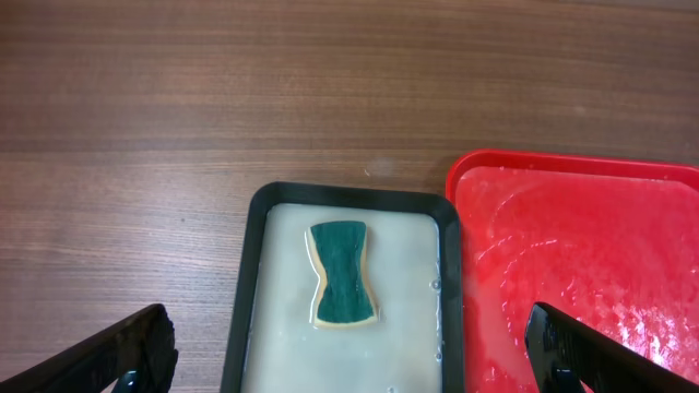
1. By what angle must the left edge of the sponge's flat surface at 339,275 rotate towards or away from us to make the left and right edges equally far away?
turn it 2° towards us
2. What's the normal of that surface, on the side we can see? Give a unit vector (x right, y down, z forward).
(0.00, -0.30, -0.95)
